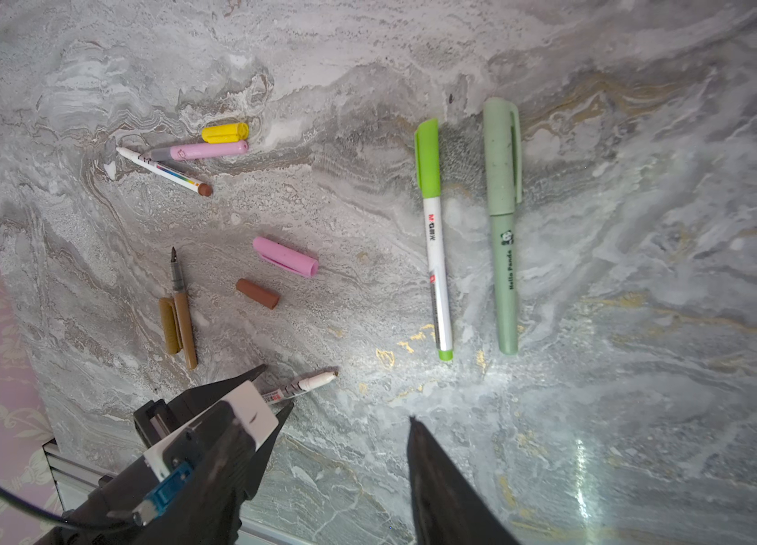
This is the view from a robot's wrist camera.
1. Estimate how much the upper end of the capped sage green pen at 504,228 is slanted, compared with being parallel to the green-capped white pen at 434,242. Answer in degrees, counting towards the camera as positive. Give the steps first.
Ends: upper 501,95; lower 507,354
Axis, lower to upper (right, down, forward): [-0.09, -0.97, -0.22]
Other ends: upper 423,121; lower 446,361
Other axis, lower to upper: [-0.12, -0.97, -0.20]
Result: 0
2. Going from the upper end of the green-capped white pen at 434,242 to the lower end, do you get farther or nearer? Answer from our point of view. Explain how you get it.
Ends: lower 446,361; upper 423,121
Axis, upper to lower (right, down, forward): [0.12, 0.97, 0.20]
Result: Farther.
